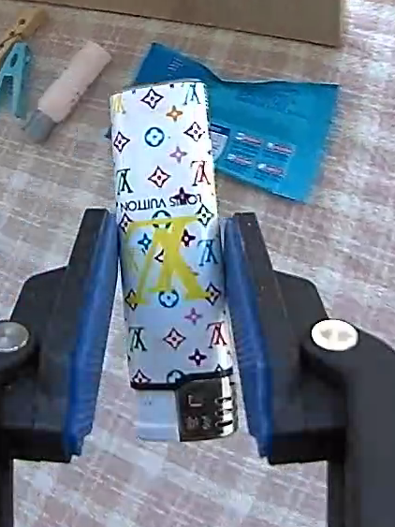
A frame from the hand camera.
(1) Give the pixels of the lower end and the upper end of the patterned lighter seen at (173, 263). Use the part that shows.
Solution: (191, 440) and (155, 83)
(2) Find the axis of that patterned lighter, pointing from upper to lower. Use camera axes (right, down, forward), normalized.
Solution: x=0.10, y=0.99, z=0.02
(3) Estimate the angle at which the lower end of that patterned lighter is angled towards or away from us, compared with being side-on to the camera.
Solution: 1 deg away
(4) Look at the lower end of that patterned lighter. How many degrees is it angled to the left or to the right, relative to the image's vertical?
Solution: 6 deg right
